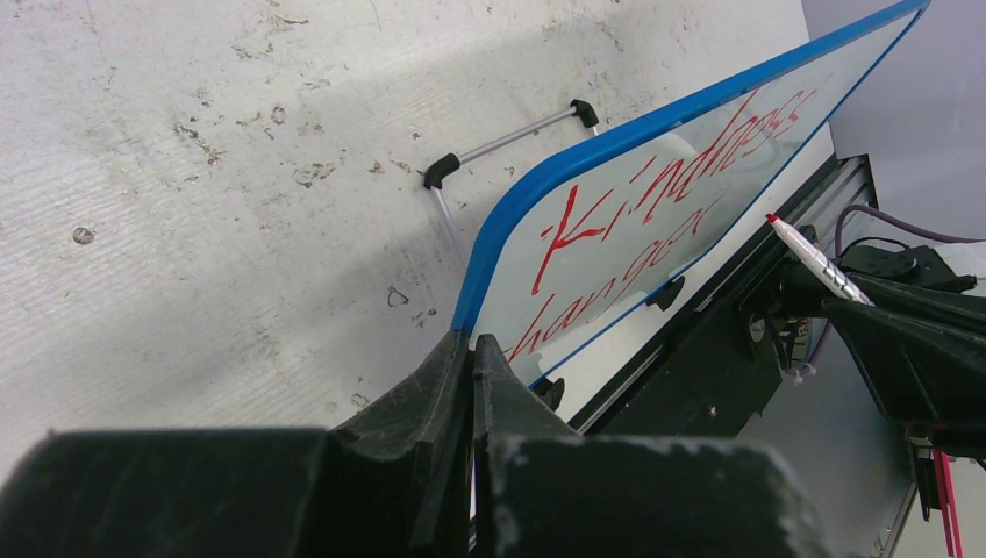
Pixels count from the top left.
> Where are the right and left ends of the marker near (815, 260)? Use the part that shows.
(867, 310) and (767, 215)
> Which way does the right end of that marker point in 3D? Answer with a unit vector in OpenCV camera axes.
x=0.76, y=0.64, z=0.10
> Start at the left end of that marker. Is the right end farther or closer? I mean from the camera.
Farther
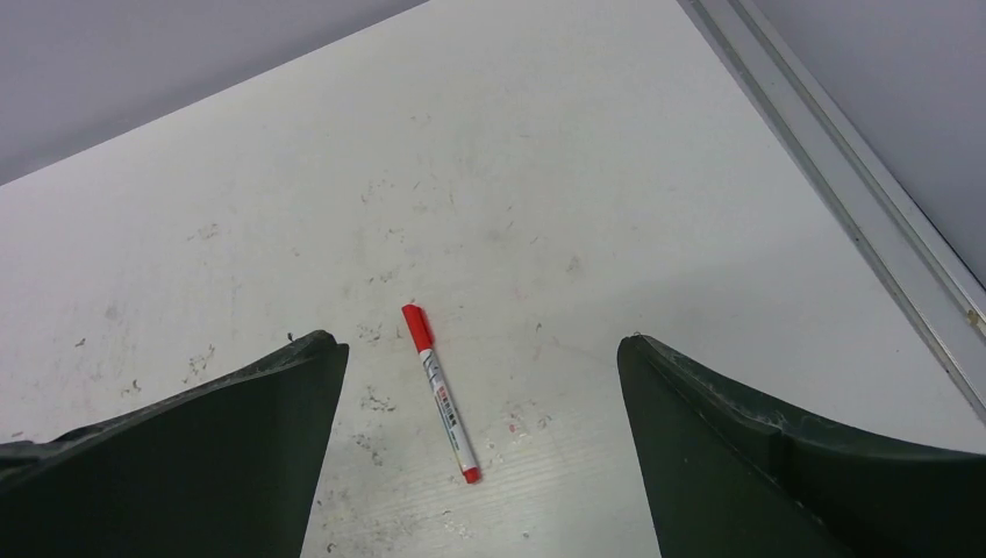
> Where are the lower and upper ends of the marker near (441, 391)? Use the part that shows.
(473, 483) and (410, 304)
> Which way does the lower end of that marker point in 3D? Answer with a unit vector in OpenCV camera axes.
x=0.37, y=0.79, z=-0.49
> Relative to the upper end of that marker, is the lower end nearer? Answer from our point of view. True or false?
True
